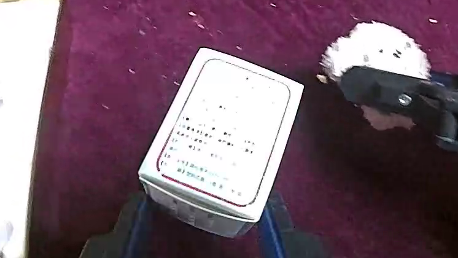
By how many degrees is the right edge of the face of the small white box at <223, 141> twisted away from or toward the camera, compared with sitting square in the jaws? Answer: Away by 4°
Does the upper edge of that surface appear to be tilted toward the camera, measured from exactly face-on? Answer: No
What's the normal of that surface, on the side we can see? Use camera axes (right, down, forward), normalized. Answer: (0.13, -0.40, -0.91)
